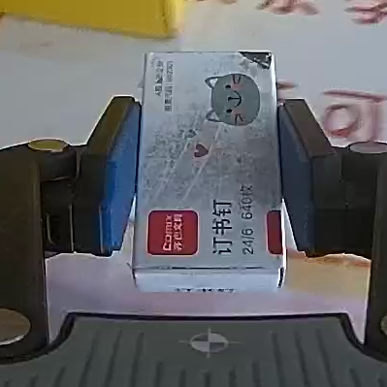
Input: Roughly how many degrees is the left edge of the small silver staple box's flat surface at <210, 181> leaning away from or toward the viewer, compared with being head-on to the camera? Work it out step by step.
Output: Normal (right, down, forward): (-0.01, -0.40, -0.92)
Result: toward by 1 deg
